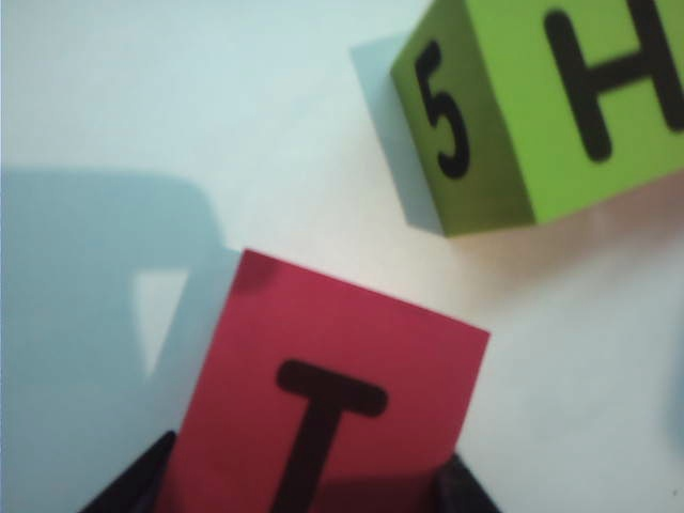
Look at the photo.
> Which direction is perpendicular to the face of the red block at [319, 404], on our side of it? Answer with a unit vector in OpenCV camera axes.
(0.10, -0.04, -0.99)
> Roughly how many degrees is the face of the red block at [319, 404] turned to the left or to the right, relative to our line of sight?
Right by 3 degrees
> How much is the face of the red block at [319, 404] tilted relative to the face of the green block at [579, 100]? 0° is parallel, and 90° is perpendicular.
4 degrees
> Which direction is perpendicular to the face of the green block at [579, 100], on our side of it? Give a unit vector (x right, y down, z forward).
(0.15, 0.00, -0.99)
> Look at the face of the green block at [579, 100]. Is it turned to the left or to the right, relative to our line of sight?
Right
